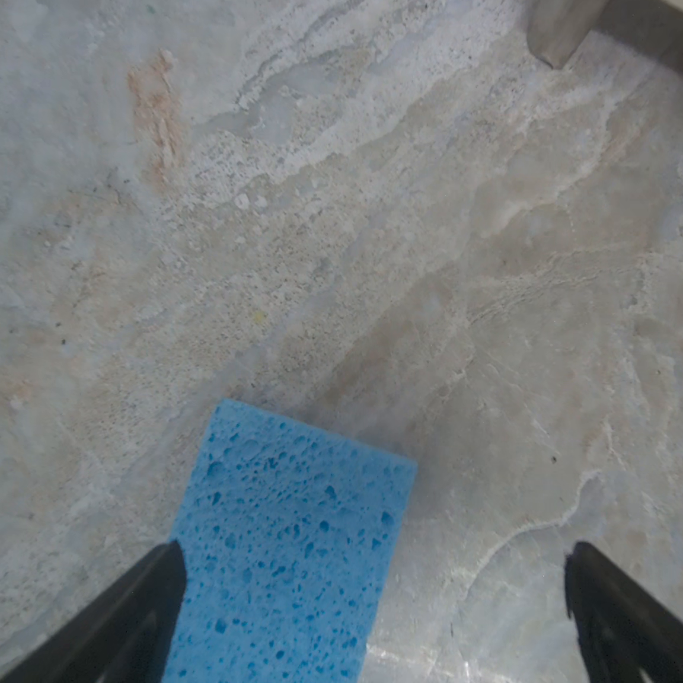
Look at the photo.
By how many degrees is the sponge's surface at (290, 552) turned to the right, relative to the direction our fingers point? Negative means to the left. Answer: 8
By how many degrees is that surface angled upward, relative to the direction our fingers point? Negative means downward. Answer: 35
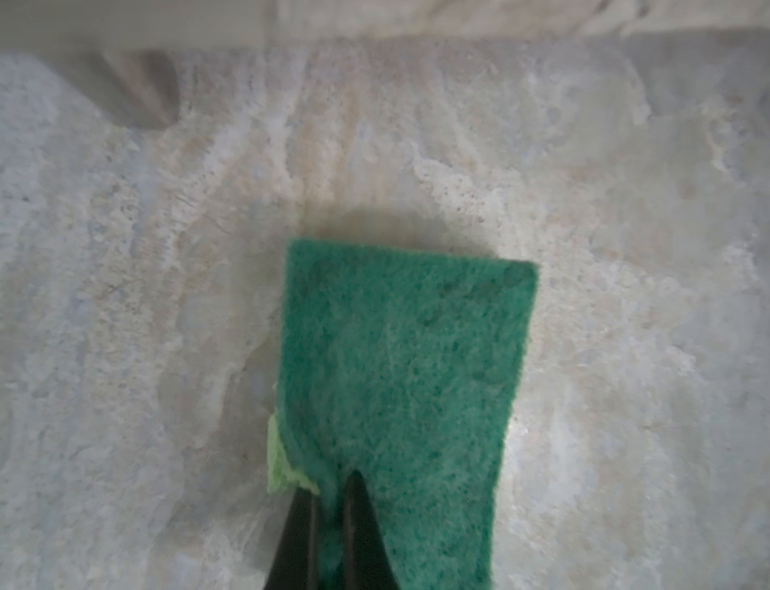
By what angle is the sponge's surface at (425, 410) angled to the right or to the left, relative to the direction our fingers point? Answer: 7° right.
